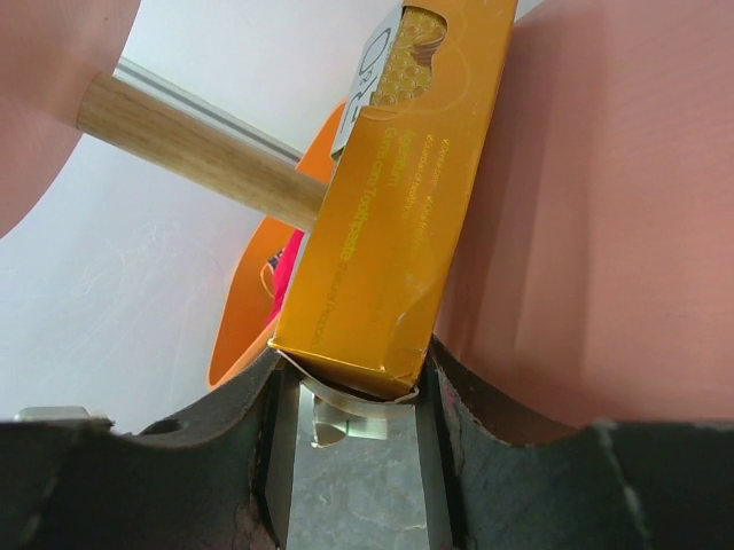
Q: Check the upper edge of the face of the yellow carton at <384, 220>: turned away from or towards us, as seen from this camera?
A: away
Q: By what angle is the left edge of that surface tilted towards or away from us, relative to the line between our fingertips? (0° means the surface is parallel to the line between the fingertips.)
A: away by 1 degree
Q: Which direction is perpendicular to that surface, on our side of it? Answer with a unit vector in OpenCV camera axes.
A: x=-0.01, y=-0.39, z=-0.92
